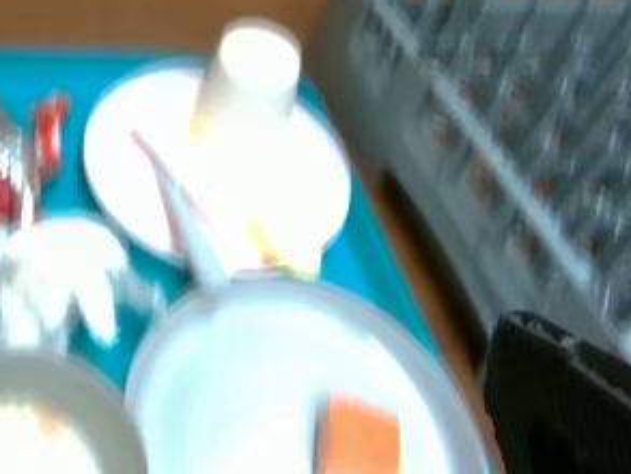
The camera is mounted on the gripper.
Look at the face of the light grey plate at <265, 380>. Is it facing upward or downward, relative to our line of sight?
up

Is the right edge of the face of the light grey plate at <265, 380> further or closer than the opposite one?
further

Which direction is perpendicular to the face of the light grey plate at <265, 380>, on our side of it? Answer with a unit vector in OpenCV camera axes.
x=0.32, y=-0.58, z=-0.75

